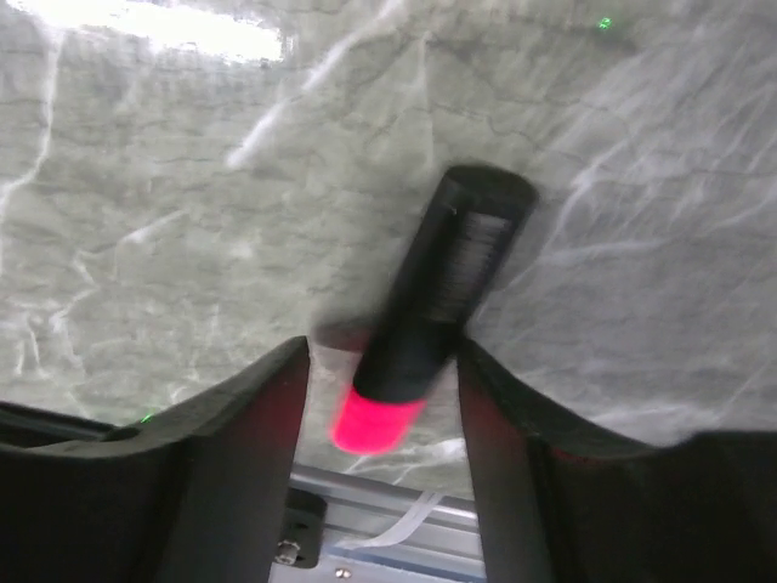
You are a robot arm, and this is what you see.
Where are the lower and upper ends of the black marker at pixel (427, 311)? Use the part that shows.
(357, 457) and (496, 166)
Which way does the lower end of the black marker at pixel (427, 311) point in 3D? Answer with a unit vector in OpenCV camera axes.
[-0.29, 0.73, 0.62]
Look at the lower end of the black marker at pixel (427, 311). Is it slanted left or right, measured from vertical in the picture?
left
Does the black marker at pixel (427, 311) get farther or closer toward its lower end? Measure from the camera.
farther
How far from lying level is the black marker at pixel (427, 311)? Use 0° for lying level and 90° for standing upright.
2 degrees
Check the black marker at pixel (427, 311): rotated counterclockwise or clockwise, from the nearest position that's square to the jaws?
clockwise
